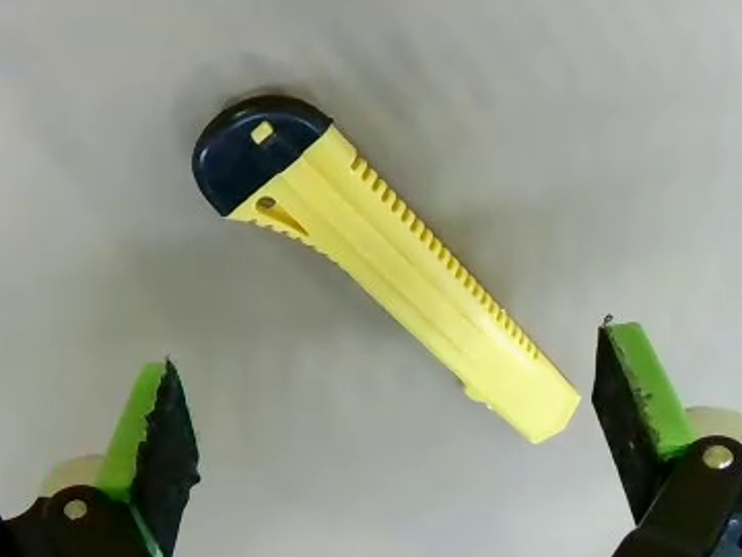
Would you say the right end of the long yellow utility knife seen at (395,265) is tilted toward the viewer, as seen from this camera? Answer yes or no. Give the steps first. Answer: Ends: right (567,424); left (227,104)
Axis, left to right (right, down, forward): [0.66, 0.61, 0.44]
Result: no
